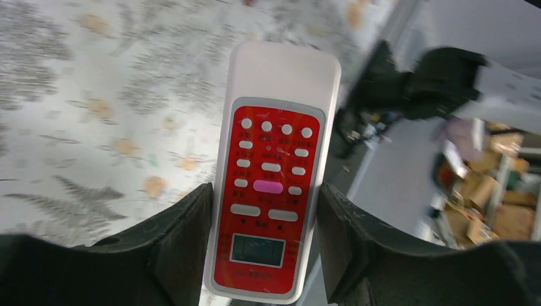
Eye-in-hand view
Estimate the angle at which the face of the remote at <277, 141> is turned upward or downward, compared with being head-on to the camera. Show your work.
Normal (right, down, forward): x=0.02, y=0.10, z=-0.99
Result: 3° downward.
